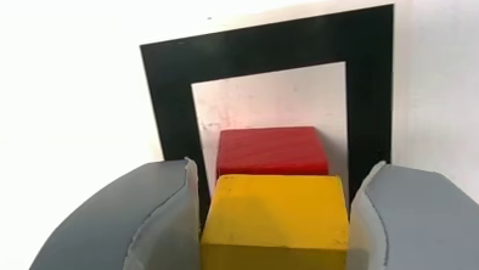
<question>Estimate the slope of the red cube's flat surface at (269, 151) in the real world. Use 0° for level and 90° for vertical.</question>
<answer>87°.</answer>
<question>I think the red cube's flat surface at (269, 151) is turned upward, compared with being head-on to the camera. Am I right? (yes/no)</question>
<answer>Yes.</answer>
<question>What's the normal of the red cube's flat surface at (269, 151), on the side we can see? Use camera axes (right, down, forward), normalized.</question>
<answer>(-0.04, -0.96, -0.28)</answer>
